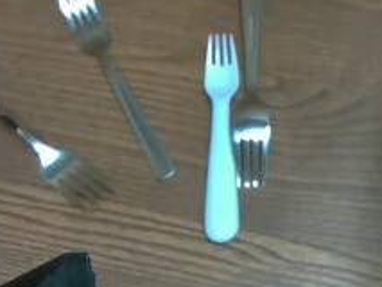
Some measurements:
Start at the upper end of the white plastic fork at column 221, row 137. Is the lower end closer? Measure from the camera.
yep

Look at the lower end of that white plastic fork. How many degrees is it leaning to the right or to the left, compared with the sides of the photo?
0°

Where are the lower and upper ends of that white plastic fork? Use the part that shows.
column 222, row 242 and column 220, row 34

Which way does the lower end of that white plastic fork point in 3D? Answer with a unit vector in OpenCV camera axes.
[-0.01, 0.89, -0.45]

